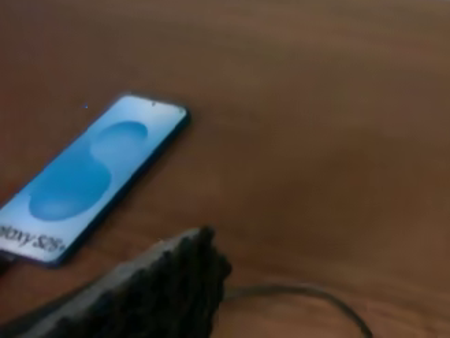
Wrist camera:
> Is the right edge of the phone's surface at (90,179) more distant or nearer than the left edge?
nearer
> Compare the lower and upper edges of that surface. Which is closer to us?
lower
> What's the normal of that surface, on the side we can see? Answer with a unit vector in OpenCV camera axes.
(-0.27, -0.59, -0.76)
